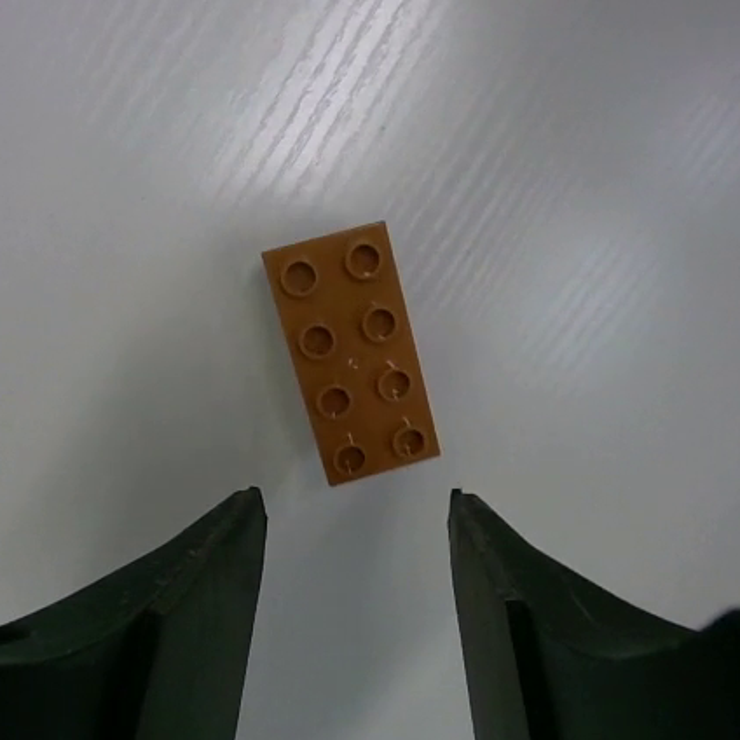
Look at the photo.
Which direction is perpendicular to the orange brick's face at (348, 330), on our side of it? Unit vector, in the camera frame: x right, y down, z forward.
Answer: x=0.09, y=0.17, z=-0.98
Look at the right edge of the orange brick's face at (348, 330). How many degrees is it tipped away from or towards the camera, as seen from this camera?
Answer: 3° away from the camera
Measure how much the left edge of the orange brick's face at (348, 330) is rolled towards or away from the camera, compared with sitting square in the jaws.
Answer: 6° towards the camera
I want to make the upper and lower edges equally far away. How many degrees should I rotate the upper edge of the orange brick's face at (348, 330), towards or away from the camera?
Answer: turn it 7° away from the camera
